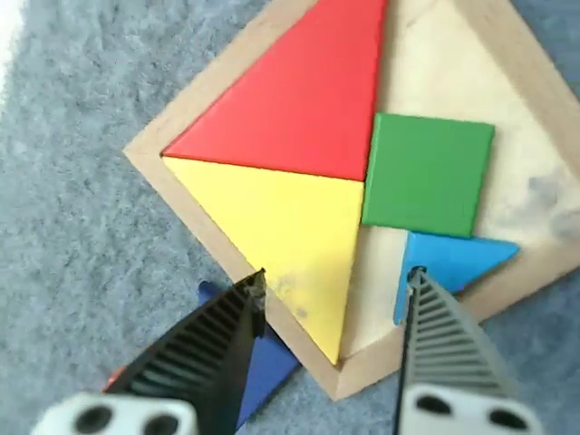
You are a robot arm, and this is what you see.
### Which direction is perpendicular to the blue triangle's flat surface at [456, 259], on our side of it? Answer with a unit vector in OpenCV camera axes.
[-0.14, 0.26, -0.95]

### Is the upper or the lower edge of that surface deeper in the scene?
Lower

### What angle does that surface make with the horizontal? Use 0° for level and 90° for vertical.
2°

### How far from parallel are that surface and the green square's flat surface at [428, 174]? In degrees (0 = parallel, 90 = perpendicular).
2°

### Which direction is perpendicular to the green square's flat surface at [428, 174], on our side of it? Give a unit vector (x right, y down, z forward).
[-0.16, 0.23, -0.96]

